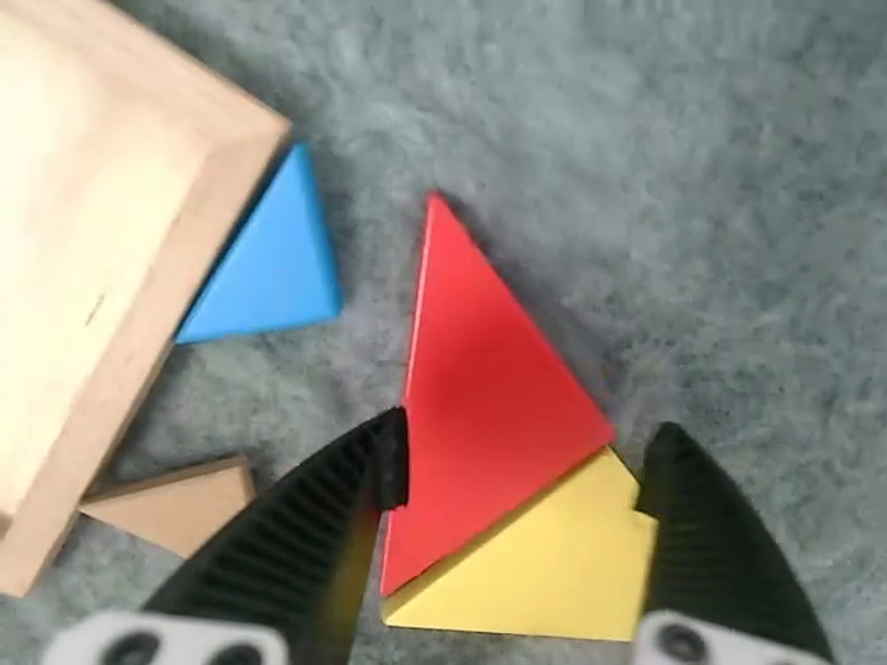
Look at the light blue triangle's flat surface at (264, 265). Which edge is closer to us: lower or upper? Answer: The upper edge
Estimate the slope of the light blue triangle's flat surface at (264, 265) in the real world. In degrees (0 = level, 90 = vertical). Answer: 1 degree
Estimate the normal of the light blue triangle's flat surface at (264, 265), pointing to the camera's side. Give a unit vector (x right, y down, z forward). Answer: (0.05, 0.29, -0.96)
